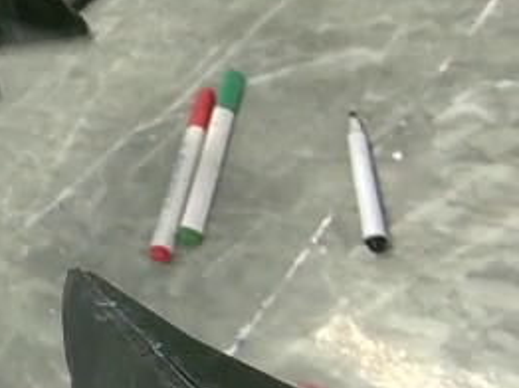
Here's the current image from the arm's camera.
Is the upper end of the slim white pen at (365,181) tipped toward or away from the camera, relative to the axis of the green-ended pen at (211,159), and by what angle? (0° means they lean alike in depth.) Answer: 8° away.
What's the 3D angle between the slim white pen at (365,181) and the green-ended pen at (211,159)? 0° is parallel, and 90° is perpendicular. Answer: 18°.
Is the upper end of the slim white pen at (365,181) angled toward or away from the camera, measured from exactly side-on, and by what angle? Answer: 37° away.
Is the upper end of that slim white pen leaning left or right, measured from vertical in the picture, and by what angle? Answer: 10° left.
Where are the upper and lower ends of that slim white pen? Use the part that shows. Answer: (352,112) and (378,252)
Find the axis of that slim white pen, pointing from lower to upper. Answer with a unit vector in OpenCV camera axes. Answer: (-0.06, -0.80, 0.60)
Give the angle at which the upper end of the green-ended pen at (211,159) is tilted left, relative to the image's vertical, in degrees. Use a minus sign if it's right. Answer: -16
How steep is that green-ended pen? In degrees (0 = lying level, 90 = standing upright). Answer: 0°.
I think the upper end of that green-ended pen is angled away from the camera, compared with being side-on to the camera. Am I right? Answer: Yes.
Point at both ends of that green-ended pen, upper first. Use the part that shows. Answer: (237,70) and (187,247)
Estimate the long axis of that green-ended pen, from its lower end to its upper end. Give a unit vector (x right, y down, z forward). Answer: (0.20, -0.87, 0.45)
